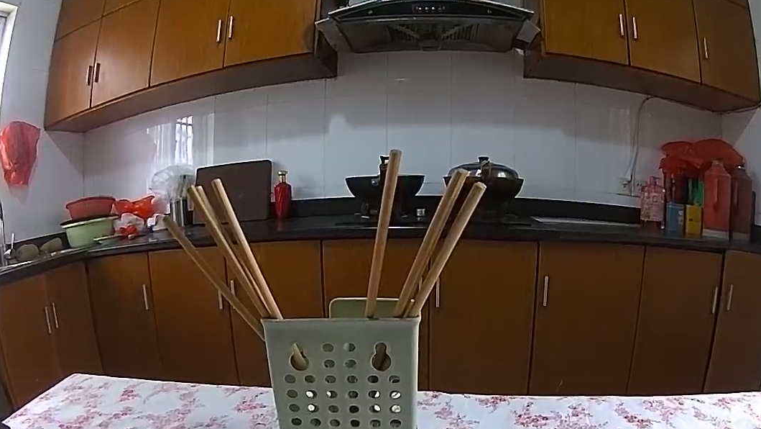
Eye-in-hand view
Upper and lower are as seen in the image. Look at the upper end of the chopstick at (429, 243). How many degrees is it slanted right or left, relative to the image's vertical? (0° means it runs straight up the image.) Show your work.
Ends: upper (462, 169); lower (396, 318)
Result: right by 24°
